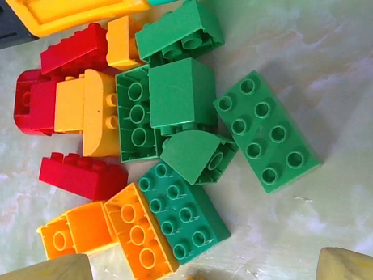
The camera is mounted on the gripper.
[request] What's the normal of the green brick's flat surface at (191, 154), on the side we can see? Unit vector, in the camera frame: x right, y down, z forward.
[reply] x=-0.51, y=-0.06, z=-0.86
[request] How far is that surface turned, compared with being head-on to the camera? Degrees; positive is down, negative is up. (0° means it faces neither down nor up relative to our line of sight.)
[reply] -2
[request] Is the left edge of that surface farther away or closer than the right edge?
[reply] farther away
